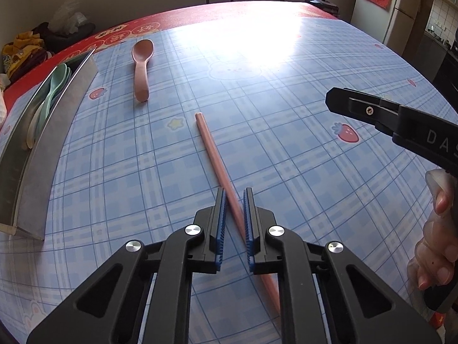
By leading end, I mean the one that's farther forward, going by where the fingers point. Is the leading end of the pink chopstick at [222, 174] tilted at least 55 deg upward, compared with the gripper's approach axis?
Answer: Nope.
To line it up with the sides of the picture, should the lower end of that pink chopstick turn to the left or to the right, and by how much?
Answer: Turn it 22 deg to the left.
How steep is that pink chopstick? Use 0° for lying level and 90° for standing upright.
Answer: 2 deg.
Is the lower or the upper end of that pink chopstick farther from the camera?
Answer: The upper end.
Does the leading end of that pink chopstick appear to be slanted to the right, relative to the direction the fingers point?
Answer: Nope.
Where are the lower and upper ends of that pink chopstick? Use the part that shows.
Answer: [248, 236] and [197, 112]
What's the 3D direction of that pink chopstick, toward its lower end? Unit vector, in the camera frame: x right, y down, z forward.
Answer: [0.36, 0.83, -0.43]
